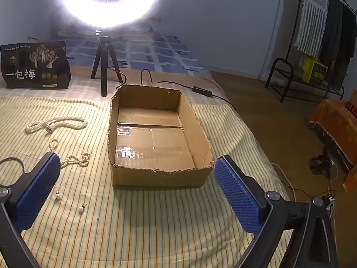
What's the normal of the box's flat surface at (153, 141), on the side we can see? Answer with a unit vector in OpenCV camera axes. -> (0.22, -0.75, -0.62)
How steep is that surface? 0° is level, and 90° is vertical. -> 0 degrees
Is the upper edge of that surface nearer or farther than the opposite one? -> farther
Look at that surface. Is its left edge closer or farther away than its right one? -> closer
